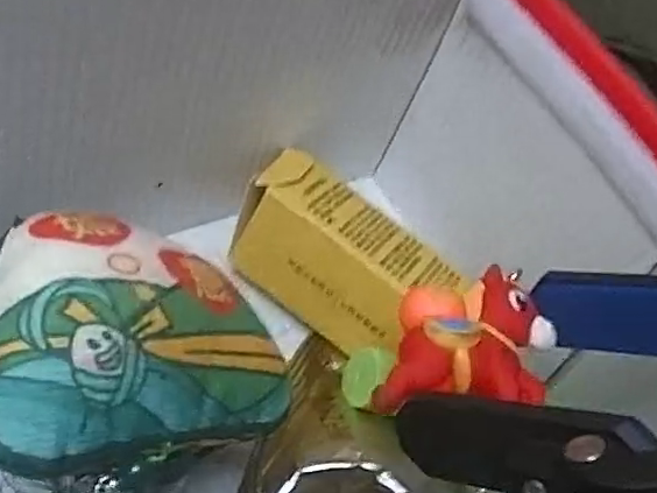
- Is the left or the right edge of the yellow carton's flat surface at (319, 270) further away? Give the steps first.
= Normal (right, down, forward): (-0.43, 0.35, -0.83)
Result: Left.
